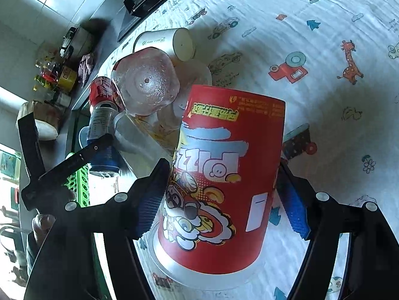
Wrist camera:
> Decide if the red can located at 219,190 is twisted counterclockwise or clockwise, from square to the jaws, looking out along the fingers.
CW.
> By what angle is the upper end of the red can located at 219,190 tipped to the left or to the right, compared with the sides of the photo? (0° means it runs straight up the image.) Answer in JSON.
{"direction": "right", "degrees": 14}
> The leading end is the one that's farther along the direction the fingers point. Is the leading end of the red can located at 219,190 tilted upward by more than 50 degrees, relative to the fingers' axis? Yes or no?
Yes.
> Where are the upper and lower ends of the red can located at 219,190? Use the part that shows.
242,91 and 193,286
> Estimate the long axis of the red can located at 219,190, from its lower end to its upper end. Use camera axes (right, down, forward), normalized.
(0.24, -0.97, -0.04)
